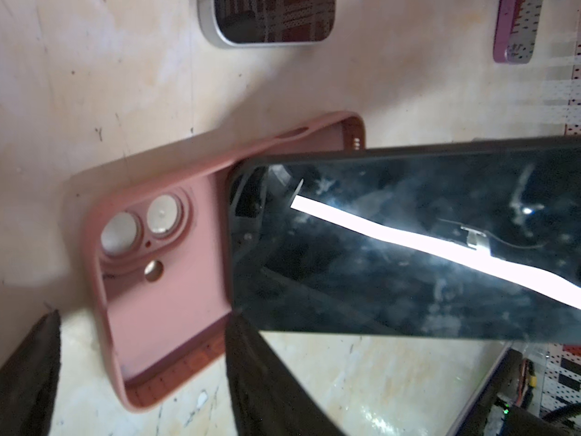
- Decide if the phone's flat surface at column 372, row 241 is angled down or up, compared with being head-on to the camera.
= down
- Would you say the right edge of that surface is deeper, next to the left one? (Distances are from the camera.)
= yes
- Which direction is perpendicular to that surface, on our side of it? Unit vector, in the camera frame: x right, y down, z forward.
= [0.25, 0.42, -0.87]
